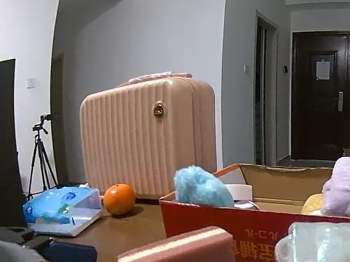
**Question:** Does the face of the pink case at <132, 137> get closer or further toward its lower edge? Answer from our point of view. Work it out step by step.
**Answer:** Normal (right, down, forward): (-0.57, 0.09, -0.82)
Result: Further.

